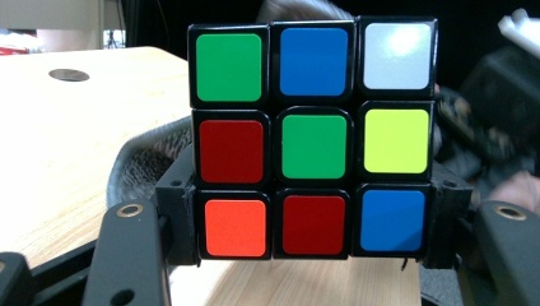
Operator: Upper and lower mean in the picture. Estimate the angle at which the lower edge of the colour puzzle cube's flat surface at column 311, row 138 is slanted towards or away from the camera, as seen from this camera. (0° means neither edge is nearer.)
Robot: Away by 7°
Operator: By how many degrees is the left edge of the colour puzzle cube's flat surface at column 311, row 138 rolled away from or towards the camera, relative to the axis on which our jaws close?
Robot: Away by 4°
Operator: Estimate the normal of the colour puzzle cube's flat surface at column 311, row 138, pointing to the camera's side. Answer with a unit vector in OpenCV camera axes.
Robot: (-0.07, 0.17, -0.98)
